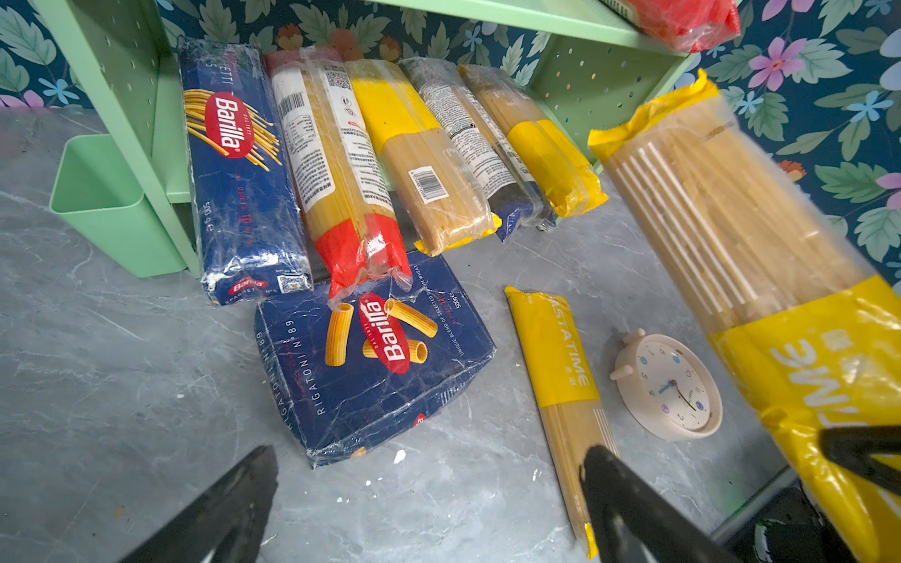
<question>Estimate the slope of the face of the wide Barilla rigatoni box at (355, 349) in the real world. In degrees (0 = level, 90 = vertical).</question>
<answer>1 deg</answer>
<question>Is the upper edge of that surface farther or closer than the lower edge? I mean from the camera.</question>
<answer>farther</answer>
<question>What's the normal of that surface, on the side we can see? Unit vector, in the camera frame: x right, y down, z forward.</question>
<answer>(0.28, -0.55, -0.79)</answer>
